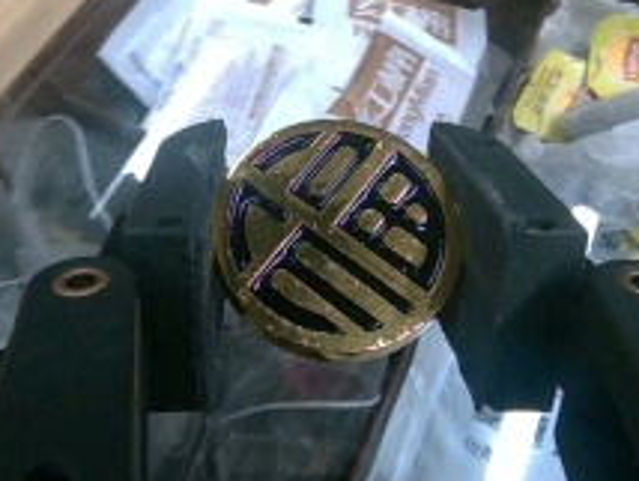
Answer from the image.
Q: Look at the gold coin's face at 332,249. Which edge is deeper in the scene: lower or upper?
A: the upper edge
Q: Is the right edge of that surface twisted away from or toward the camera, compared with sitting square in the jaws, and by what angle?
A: toward the camera by 5°
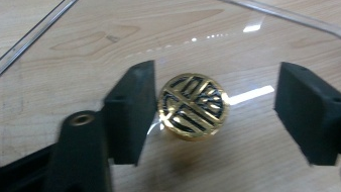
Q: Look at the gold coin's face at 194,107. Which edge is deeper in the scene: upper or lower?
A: the upper edge
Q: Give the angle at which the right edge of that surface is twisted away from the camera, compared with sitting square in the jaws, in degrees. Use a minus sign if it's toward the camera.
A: 8
